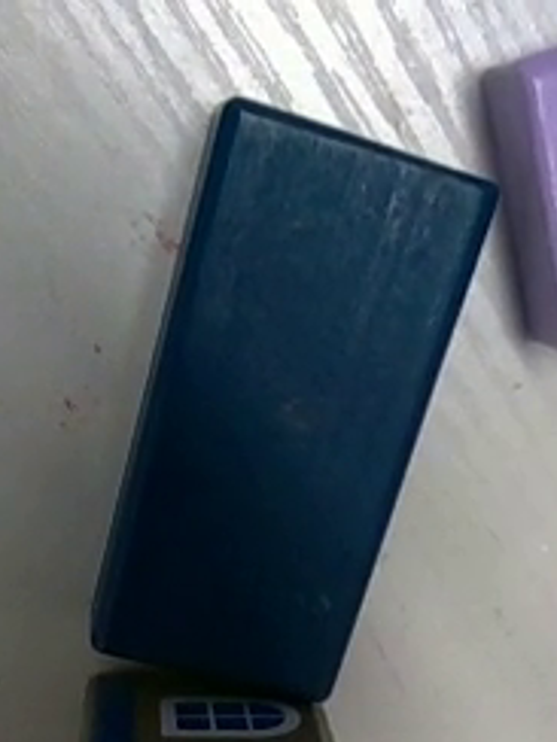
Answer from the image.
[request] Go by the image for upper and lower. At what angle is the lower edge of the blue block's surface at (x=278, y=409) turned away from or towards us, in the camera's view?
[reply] Away by 10 degrees
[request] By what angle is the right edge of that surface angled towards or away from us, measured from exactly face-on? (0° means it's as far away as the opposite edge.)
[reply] Away by 5 degrees
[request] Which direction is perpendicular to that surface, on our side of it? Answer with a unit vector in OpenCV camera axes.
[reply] [0.08, 0.14, -0.99]
